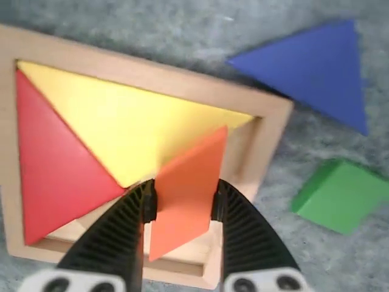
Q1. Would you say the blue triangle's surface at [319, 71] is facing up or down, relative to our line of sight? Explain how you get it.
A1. Normal (right, down, forward): [0.01, 0.41, -0.91]
Result: Down

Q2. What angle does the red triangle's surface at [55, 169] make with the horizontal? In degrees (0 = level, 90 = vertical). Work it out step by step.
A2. Normal (right, down, forward): [0.02, 0.43, -0.90]
Up: [-0.04, 0.43, -0.90]
Result: 4°

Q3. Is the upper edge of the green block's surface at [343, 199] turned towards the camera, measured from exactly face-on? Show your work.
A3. Normal (right, down, forward): [0.01, 0.44, -0.90]
Result: Yes

